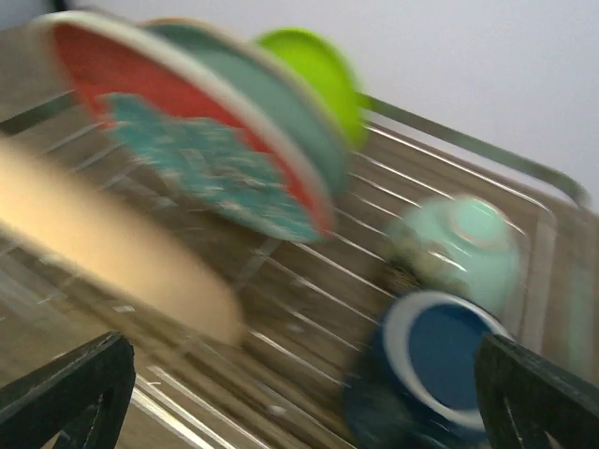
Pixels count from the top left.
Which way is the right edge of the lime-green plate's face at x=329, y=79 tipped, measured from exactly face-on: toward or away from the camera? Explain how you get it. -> Normal (right, down, forward): (-0.48, 0.36, -0.80)
Result: toward the camera
